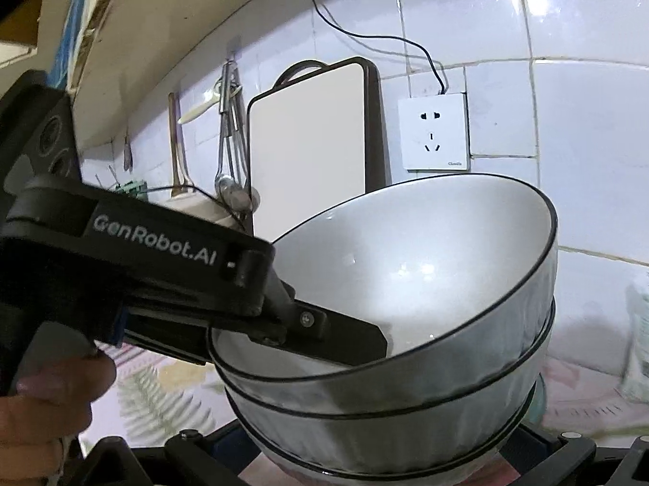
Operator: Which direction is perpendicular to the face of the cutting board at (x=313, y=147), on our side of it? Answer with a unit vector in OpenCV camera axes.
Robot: x=-0.73, y=0.14, z=-0.67
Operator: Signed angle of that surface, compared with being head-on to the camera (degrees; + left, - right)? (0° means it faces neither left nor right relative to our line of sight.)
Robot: 49
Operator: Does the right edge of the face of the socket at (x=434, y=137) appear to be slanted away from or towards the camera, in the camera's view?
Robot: Towards the camera
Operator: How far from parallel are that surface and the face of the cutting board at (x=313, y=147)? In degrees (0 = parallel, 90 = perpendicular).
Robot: 8°
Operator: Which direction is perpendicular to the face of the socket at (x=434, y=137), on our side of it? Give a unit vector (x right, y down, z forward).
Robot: x=-0.71, y=0.27, z=-0.65
